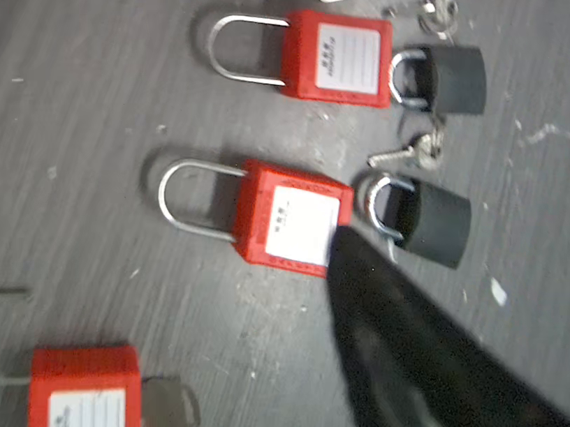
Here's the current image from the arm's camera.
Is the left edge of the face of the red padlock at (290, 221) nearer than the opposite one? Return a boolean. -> true
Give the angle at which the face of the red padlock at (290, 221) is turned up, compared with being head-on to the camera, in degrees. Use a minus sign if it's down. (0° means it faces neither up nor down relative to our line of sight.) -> -18
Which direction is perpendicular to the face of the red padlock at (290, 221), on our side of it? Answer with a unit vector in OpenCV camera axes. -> x=0.42, y=0.27, z=-0.86
